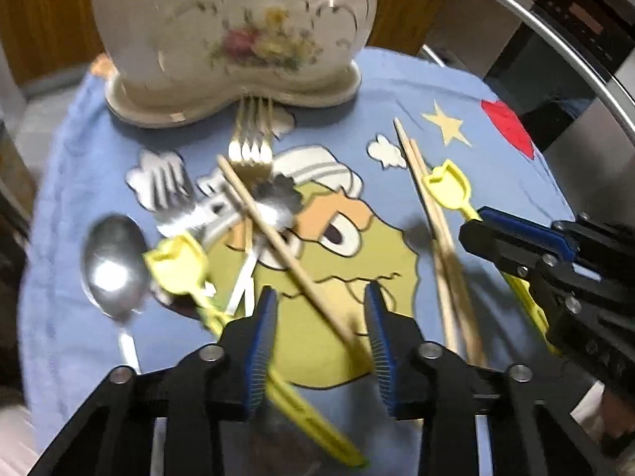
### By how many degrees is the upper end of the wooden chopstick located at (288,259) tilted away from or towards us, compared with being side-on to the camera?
1° away

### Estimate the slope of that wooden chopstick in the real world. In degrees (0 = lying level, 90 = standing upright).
11°

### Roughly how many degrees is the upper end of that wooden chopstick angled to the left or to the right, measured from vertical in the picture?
36° left

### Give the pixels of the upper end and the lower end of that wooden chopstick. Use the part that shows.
(217,157) and (365,358)

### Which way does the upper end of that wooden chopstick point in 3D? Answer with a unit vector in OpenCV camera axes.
x=-0.59, y=-0.80, z=0.01

